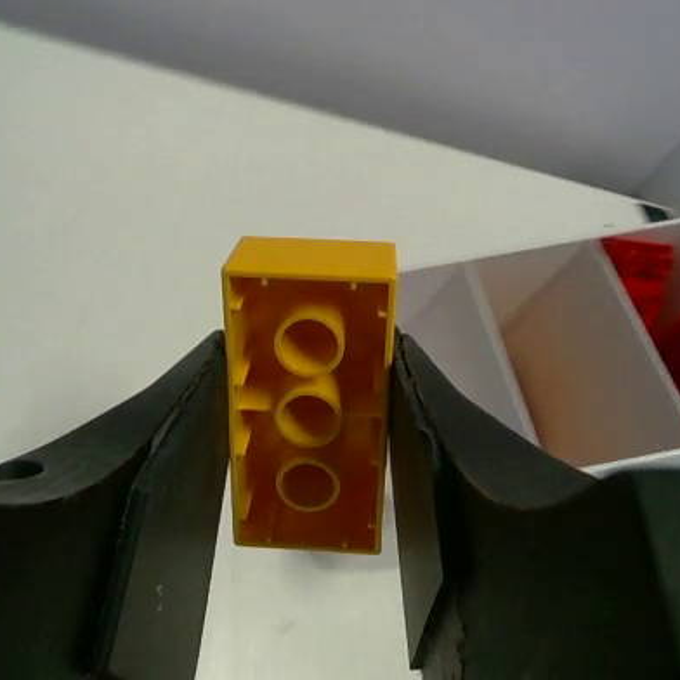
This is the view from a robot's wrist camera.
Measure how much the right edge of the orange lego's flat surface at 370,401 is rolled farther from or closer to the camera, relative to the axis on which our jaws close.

Closer by 2°.

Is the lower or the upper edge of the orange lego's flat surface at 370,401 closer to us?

Upper.

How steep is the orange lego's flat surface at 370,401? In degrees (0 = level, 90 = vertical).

64°.

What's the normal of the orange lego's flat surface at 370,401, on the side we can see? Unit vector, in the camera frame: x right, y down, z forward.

x=-0.03, y=0.43, z=-0.90

